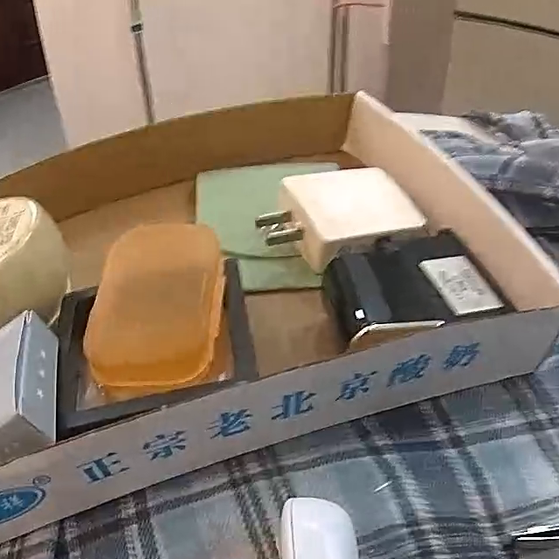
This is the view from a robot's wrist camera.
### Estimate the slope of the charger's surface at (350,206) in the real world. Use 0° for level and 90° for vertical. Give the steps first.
Normal (right, down, forward): (0.09, -0.67, -0.73)
Up: (-0.04, -0.78, -0.63)
Result: 11 degrees

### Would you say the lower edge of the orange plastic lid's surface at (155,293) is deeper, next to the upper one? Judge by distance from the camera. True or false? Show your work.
Normal (right, down, forward): (0.06, -0.61, -0.79)
Result: False

